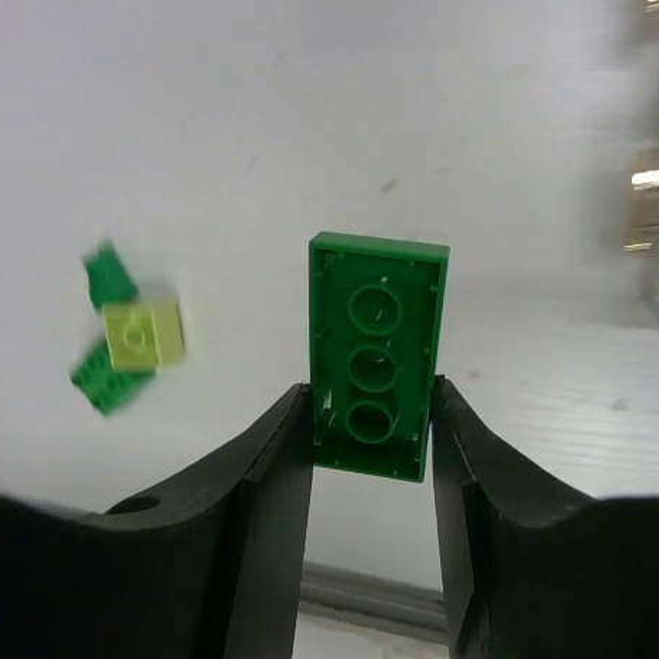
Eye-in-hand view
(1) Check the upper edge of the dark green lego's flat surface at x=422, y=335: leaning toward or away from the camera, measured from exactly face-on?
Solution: toward the camera
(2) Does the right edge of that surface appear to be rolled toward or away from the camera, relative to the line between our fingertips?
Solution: toward the camera
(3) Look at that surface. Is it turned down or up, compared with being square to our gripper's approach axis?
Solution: up
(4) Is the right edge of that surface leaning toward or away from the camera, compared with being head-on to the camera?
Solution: toward the camera
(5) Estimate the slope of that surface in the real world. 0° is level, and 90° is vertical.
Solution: 11°
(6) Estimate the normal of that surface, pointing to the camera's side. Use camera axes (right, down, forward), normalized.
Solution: (-0.28, 0.40, -0.87)
